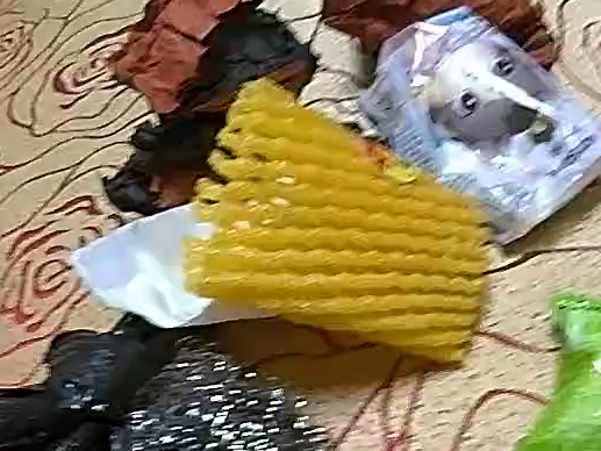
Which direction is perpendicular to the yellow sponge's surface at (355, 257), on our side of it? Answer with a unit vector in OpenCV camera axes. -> x=0.55, y=-0.11, z=-0.83
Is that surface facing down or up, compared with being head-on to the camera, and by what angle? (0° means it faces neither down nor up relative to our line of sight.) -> 5 degrees up
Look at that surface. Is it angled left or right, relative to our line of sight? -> Right
